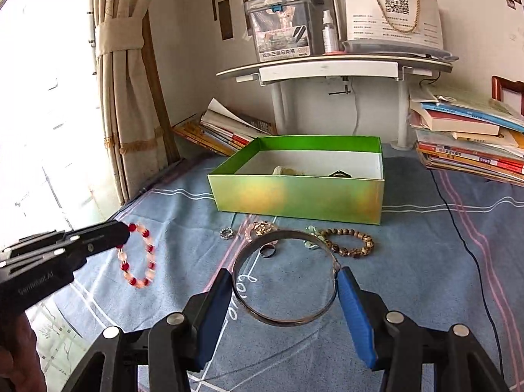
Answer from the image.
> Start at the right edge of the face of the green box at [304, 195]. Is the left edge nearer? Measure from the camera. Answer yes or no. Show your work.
Normal (right, down, forward): [-0.39, 0.52, -0.76]
Result: no
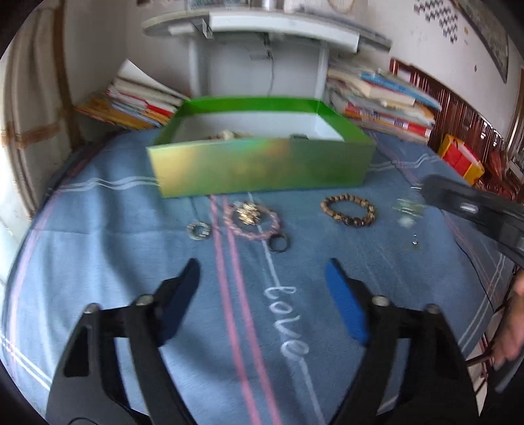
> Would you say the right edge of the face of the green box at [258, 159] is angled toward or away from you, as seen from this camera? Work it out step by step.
Normal (right, down, forward): [0.14, 0.74, -0.66]
Result: away from me
